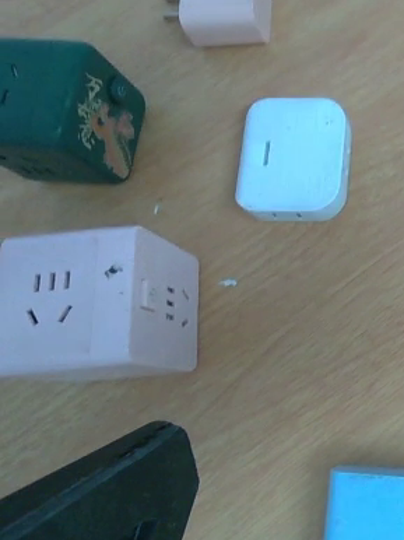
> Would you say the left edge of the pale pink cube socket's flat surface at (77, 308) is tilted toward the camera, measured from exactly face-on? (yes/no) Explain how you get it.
Normal (right, down, forward): [-0.43, -0.24, -0.87]
Result: No.
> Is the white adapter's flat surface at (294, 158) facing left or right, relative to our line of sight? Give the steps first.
Normal (right, down, forward): [-0.44, -0.25, -0.86]
Result: Left.
